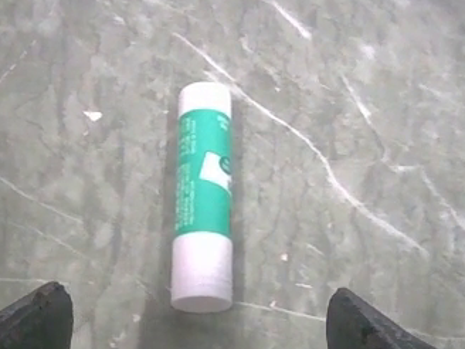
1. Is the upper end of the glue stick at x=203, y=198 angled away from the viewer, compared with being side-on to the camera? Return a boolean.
True
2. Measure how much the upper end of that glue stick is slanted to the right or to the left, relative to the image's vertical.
Right by 1°.
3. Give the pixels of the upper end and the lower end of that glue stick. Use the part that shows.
x=205, y=82 and x=201, y=312
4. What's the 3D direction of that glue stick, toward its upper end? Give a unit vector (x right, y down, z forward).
x=0.00, y=-0.89, z=0.45
